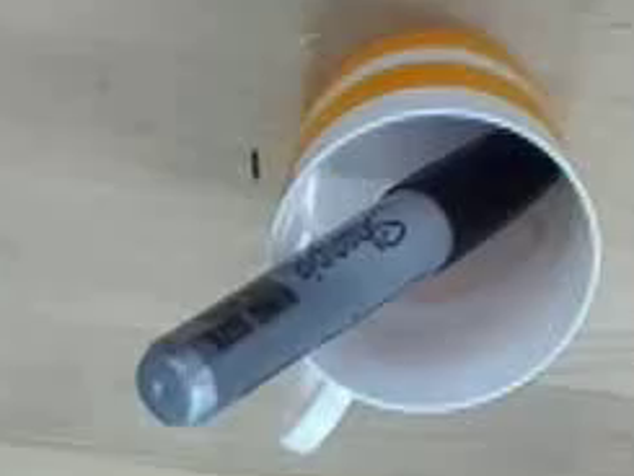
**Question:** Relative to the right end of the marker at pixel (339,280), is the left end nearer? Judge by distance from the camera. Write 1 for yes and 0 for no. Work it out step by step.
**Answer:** Ends: left (147,407); right (543,144)
Axis, right to left (right, down, forward): x=-0.60, y=0.38, z=-0.71
Result: 1

